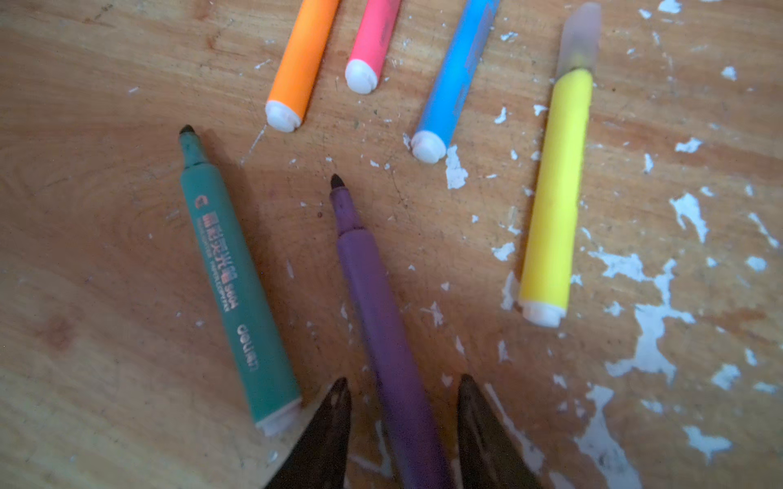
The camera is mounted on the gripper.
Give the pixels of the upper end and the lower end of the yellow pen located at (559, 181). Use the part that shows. (585, 3) and (538, 325)
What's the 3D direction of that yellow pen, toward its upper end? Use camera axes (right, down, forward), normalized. (0.29, -0.93, 0.21)
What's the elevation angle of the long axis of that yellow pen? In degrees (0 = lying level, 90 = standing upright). 0 degrees
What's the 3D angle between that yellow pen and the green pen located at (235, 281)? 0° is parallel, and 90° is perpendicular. 44 degrees
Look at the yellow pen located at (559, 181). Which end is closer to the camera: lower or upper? the lower end
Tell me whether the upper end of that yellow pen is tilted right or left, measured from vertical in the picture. right
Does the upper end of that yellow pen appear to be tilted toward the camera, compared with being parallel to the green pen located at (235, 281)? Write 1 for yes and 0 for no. 0
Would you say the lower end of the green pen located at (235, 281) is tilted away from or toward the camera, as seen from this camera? toward the camera
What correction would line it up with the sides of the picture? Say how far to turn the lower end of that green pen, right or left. turn it left by 18 degrees
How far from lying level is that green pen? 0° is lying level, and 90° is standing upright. 1 degree
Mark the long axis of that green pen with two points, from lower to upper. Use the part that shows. (283, 430) and (185, 125)
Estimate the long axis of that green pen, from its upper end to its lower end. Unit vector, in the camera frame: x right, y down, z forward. (0.46, 0.85, -0.26)
